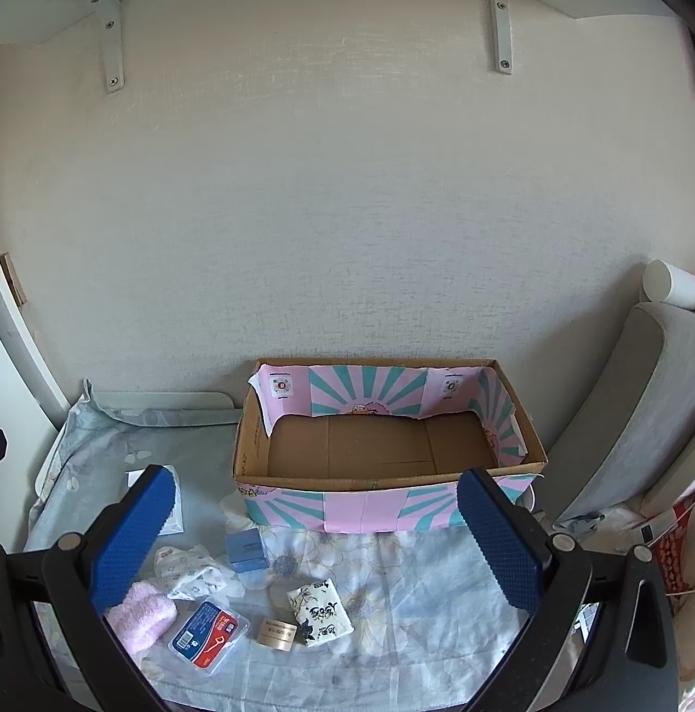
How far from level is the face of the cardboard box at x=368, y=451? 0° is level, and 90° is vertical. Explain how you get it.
Normal (right, down, forward): x=0.03, y=-0.77, z=-0.63
Up: x=0.04, y=-0.79, z=-0.62
Result: 1°

